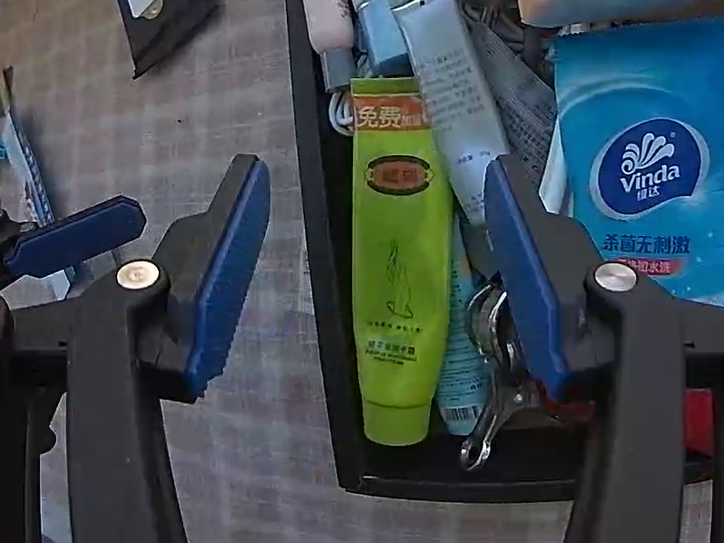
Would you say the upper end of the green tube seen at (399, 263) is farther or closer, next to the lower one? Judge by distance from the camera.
closer

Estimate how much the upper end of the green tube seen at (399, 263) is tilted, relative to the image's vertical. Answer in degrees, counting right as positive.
-1

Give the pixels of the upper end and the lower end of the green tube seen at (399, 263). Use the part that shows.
(393, 77) and (402, 446)

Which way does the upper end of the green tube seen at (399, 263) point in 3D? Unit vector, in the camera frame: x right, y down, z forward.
(-0.03, -0.98, -0.17)

